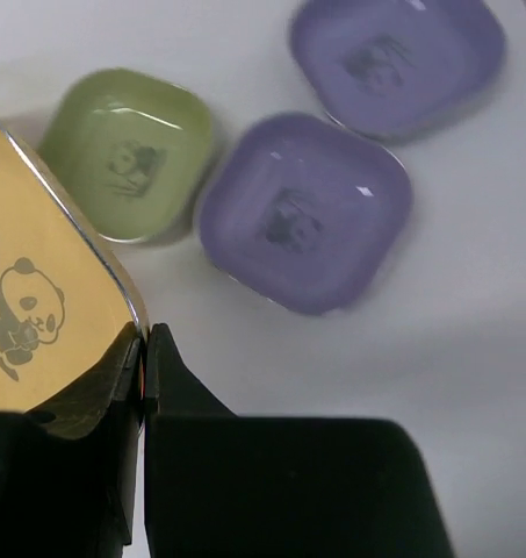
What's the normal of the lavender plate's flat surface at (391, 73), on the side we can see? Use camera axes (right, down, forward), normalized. (0.02, -0.17, -0.98)
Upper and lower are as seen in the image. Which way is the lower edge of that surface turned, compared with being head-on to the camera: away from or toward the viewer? toward the viewer
